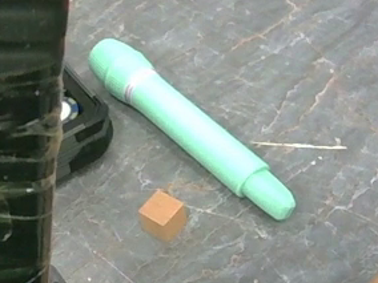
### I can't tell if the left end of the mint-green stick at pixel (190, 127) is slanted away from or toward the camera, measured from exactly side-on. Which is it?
away

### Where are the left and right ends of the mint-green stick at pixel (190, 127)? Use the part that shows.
(94, 46) and (291, 213)

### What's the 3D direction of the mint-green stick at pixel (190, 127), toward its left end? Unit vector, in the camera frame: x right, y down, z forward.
x=-0.65, y=-0.59, z=0.48

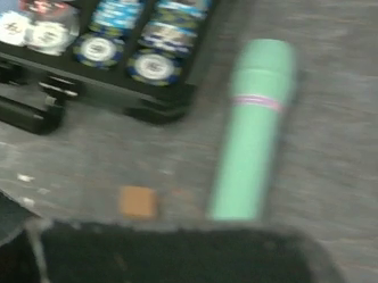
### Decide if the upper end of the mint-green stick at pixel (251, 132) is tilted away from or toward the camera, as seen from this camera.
away

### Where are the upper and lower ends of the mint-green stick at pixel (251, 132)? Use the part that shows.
(272, 39) and (231, 224)

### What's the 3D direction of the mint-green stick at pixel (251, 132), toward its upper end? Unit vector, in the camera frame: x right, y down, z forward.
x=0.24, y=-0.91, z=0.33

